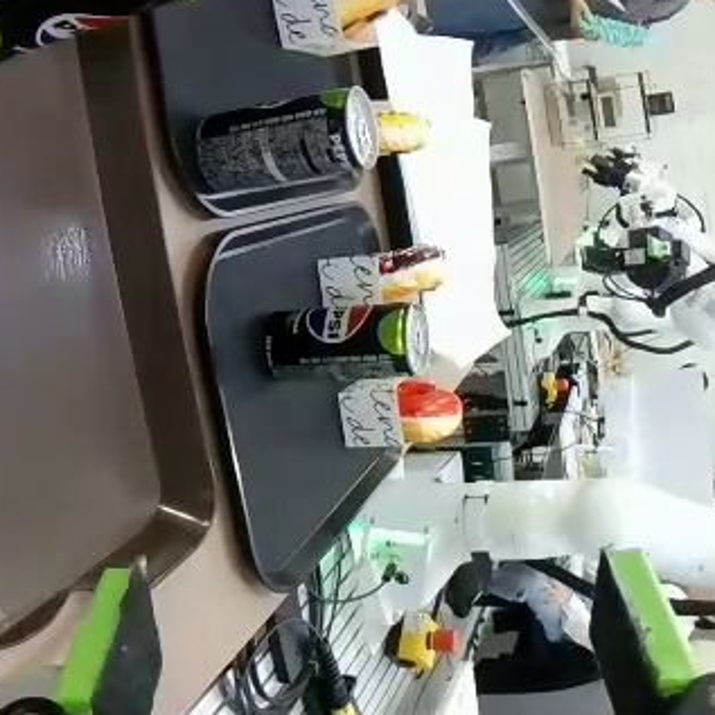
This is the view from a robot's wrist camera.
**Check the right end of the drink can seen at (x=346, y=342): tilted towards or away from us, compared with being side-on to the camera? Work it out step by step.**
Ends: right (x=426, y=338); left (x=265, y=347)
Axis, left to right (right, down, forward): (0.84, -0.04, -0.54)
Result: Towards

